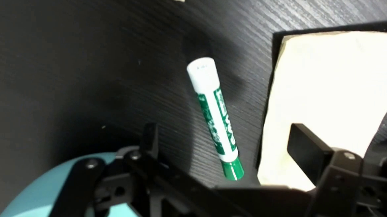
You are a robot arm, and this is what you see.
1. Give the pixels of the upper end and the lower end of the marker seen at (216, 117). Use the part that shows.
(197, 58) and (236, 180)
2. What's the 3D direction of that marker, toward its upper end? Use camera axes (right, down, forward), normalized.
[-0.29, -0.79, -0.53]
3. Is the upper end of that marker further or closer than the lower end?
Closer
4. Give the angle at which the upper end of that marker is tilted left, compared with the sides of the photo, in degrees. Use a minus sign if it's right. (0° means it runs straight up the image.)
18
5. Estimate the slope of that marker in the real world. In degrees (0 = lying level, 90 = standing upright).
4°
